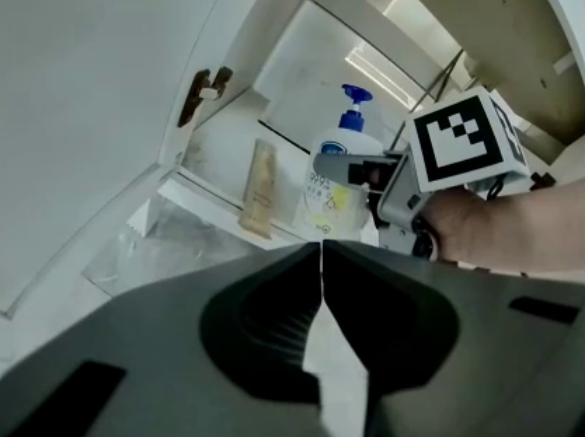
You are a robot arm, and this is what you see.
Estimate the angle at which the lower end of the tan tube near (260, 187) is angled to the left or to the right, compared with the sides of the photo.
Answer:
8° to the left
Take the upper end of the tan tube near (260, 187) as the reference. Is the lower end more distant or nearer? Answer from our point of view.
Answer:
nearer
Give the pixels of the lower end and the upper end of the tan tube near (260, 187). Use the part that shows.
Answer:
(254, 236) and (267, 140)
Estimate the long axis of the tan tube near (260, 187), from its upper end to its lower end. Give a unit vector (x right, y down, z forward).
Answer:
[0.04, 0.77, -0.63]
